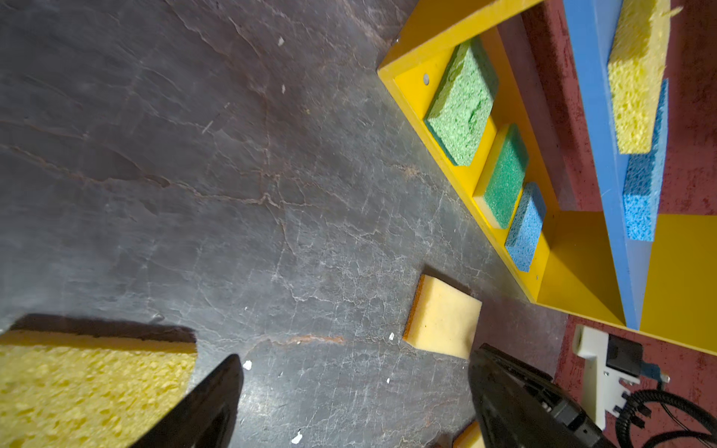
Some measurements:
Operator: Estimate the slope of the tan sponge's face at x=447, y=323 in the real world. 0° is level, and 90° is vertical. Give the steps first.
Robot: Normal (right, down, forward): x=0.60, y=0.06, z=-0.80
Up: x=0.61, y=0.07, z=-0.79
Result: 1 deg
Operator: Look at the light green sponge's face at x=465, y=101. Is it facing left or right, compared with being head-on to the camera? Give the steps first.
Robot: Normal (right, down, forward): x=0.60, y=0.07, z=-0.79
Result: right
